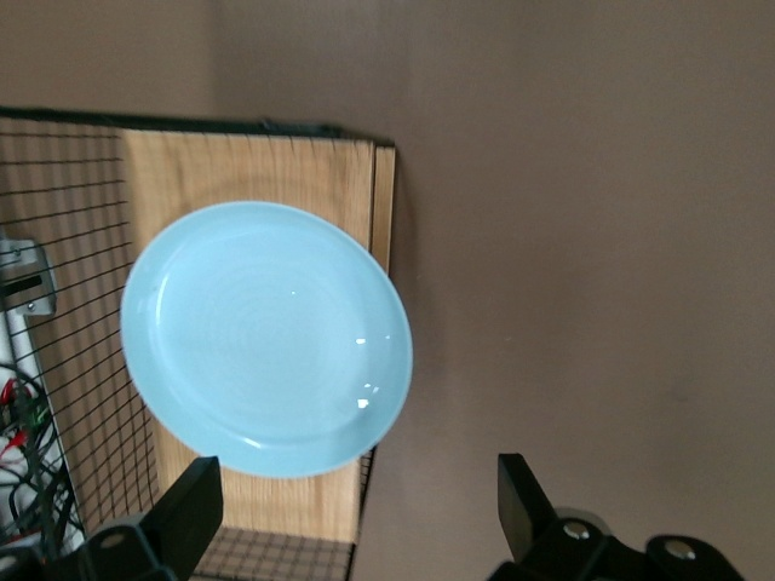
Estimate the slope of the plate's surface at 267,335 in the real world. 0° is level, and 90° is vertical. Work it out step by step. Normal (right, down, forward): (-0.07, 0.29, -0.95)
Up: (-0.10, 0.31, -0.95)
Result: 2°
